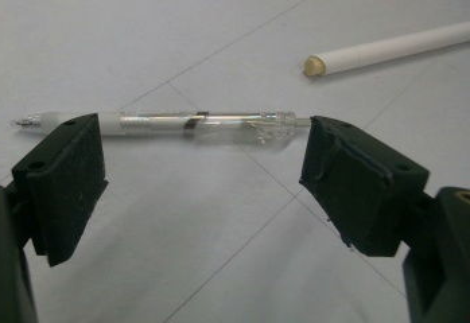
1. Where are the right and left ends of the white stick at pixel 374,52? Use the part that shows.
469,30 and 304,68
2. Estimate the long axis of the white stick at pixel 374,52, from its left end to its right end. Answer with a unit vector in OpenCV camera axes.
[0.91, -0.25, 0.33]
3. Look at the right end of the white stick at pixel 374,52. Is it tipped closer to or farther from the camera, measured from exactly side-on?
farther
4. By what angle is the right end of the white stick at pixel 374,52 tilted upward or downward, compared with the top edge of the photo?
13 degrees up
